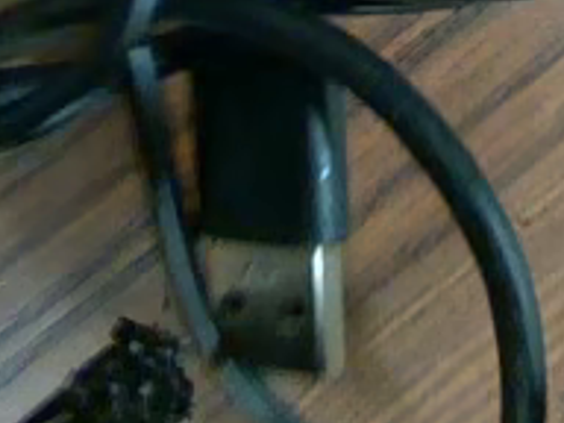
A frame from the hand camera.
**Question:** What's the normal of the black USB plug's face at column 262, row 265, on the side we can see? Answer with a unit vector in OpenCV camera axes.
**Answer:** [-0.29, 0.43, -0.85]

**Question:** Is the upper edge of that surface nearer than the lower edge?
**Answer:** Yes

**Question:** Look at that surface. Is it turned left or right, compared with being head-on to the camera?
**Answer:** Left

